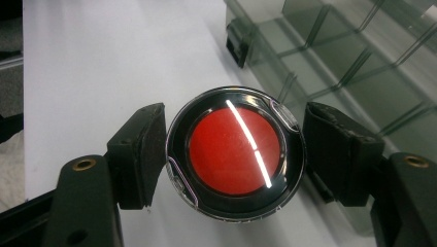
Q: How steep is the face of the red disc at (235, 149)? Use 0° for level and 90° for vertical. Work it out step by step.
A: Normal (right, down, forward): [-0.02, -0.29, -0.96]
Up: [0.03, -0.48, -0.88]
Result: 12 degrees
